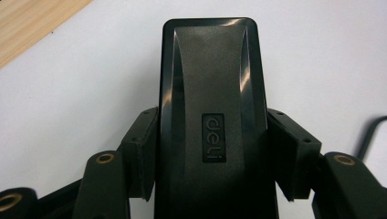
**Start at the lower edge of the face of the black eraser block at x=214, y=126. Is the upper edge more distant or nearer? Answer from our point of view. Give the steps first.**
Normal (right, down, forward): [-0.02, -0.28, -0.96]
Result: more distant

